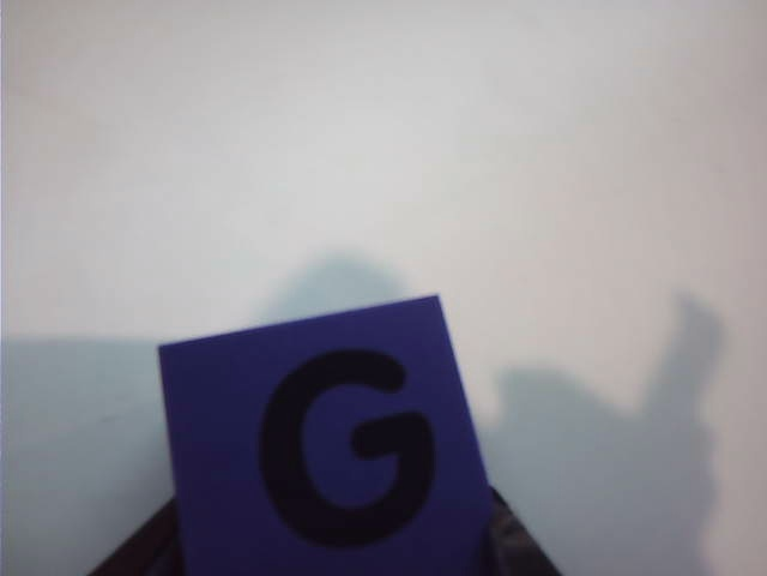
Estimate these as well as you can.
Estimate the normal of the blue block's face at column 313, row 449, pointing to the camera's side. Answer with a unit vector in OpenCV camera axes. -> [0.15, -0.28, -0.95]
